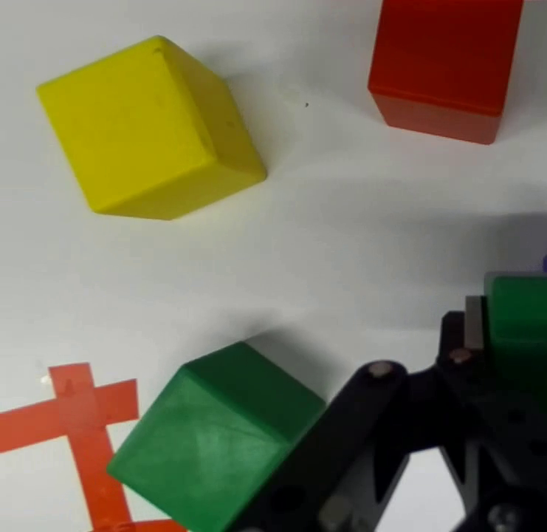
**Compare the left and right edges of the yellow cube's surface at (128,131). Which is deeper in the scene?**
left

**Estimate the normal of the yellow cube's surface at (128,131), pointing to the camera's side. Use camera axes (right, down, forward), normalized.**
x=-0.34, y=0.04, z=-0.94

